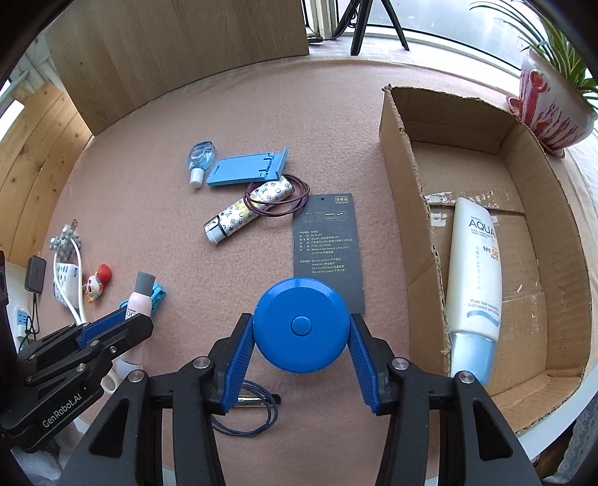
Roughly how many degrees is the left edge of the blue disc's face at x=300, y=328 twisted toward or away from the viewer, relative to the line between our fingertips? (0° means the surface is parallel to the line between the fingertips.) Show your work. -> Normal (right, down, forward): [-0.03, -0.26, -0.97]
Line between the fingertips: [1.00, 0.00, 0.00]
Result: 1° away from the viewer
